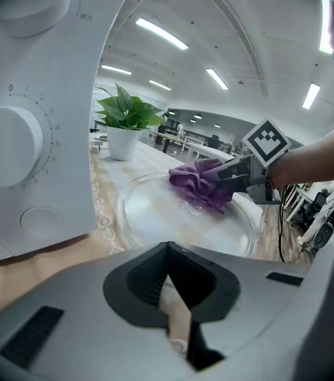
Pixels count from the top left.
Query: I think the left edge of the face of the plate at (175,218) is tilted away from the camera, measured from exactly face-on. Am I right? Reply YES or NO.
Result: NO
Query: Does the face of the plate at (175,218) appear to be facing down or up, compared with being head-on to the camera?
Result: Up
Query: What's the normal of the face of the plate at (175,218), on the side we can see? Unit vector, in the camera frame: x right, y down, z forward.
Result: (0.25, -0.83, -0.50)
